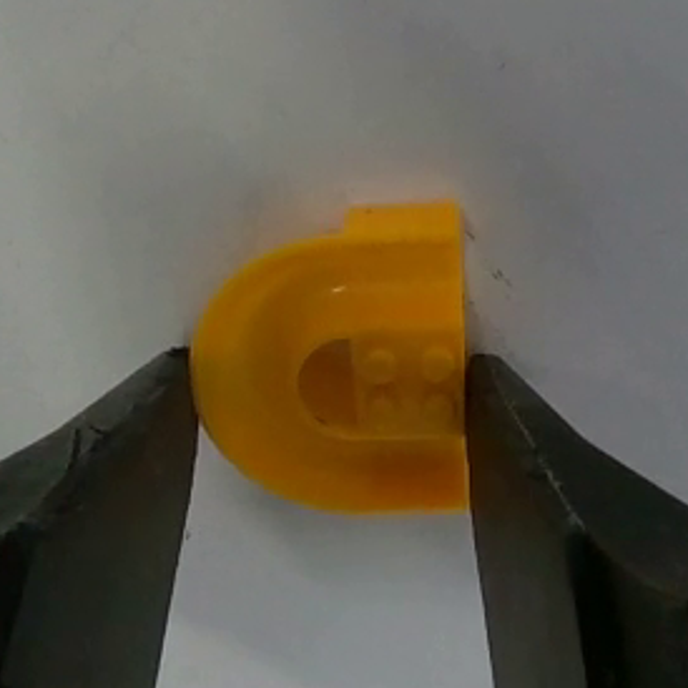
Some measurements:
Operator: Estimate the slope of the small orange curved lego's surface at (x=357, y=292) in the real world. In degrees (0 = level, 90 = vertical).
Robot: 5°
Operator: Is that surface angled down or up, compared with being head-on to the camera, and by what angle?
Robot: Down by 26°
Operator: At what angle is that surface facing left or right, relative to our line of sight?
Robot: 0°
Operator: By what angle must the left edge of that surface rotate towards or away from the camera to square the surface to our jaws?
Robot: Turn it away from the camera by 1°
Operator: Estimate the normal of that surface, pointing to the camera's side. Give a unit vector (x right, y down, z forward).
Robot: x=-0.01, y=0.49, z=-0.87
